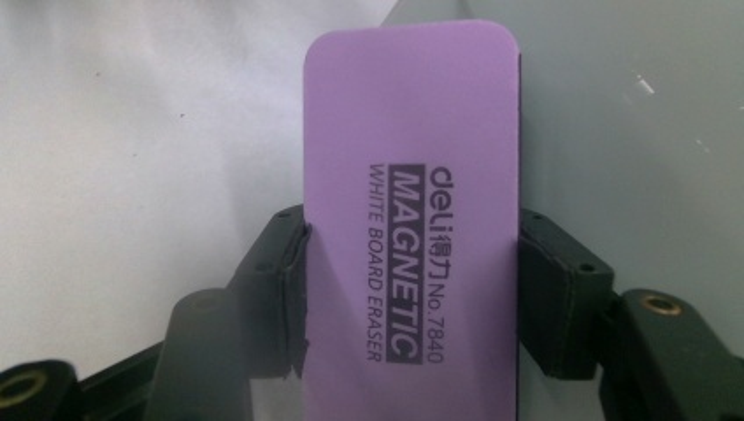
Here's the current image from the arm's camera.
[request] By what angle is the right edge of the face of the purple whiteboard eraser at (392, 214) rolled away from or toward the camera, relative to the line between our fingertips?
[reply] Toward the camera by 8°
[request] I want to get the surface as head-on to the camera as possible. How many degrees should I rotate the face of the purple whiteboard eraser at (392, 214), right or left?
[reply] Turn it right by 5°
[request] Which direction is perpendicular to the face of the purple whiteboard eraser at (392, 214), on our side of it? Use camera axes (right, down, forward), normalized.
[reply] x=-0.13, y=0.12, z=-0.98
